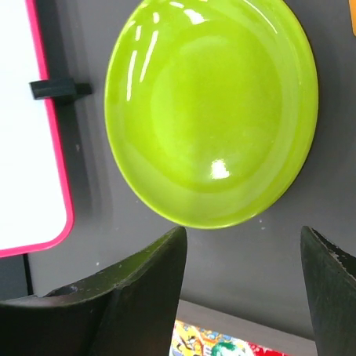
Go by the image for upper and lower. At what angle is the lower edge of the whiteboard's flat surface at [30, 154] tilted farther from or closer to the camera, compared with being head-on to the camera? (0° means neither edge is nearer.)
3° closer.
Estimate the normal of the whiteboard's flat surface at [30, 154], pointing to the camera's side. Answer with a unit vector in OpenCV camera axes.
x=0.03, y=0.00, z=-1.00
